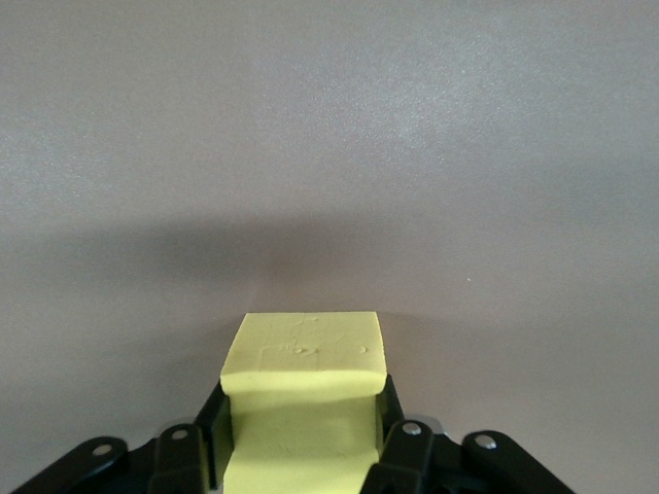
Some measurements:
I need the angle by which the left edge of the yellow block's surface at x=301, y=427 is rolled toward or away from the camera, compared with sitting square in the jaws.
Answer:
Away by 1°.
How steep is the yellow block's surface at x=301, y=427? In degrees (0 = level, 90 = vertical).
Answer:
3°.
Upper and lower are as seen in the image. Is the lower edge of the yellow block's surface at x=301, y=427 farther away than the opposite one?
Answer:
Yep.
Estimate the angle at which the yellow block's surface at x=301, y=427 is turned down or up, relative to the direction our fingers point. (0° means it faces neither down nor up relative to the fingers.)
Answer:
Down by 1°.
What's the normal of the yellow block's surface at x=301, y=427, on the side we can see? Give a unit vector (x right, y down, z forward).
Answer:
x=-0.01, y=0.14, z=-0.99
